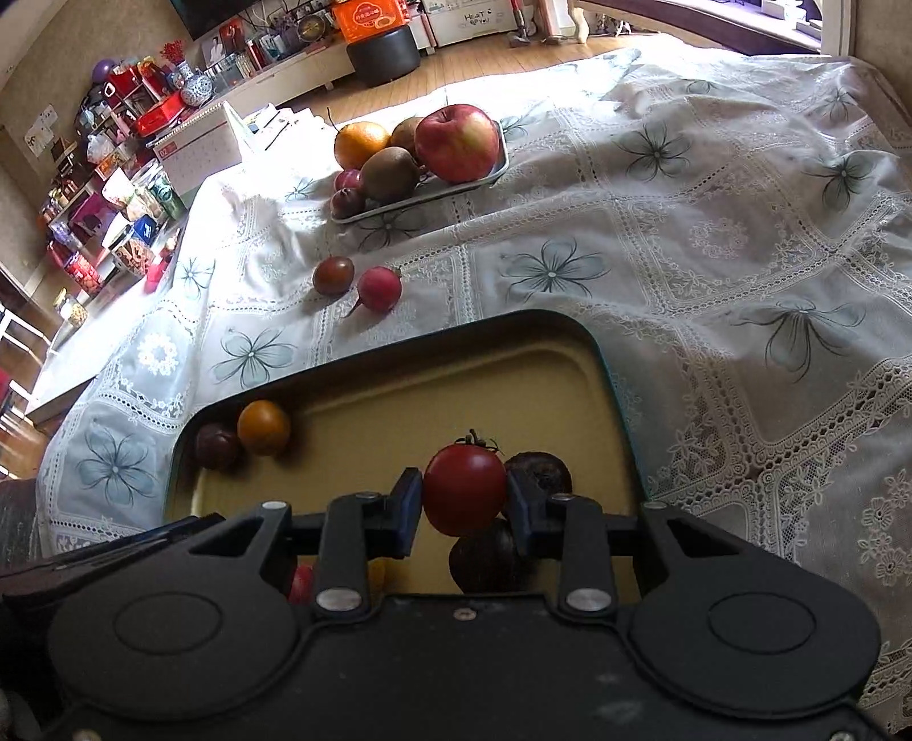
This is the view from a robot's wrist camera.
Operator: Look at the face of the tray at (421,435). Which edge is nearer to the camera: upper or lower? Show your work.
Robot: Normal (right, down, forward): (-0.29, -0.49, -0.82)
Result: the lower edge
